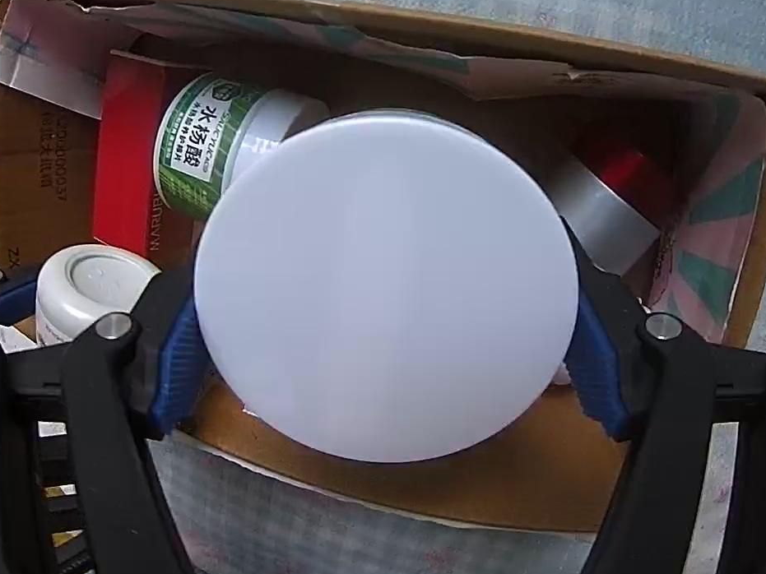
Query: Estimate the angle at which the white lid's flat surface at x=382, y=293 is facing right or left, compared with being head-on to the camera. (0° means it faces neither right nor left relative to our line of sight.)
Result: 3° left
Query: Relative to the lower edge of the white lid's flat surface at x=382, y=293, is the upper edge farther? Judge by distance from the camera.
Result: nope
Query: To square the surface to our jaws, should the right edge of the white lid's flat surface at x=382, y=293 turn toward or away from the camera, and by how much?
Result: turn it 3° away from the camera
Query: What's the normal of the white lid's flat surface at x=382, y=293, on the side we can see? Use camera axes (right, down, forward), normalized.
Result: (-0.05, 0.31, -0.95)
